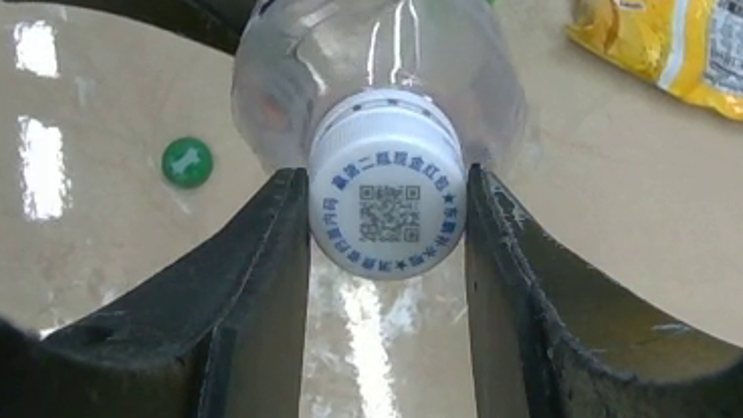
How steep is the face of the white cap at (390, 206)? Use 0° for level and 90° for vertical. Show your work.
Normal (right, down, forward): (-0.01, 0.46, -0.89)
Up: (0.14, -0.16, -0.98)
Result: 38°
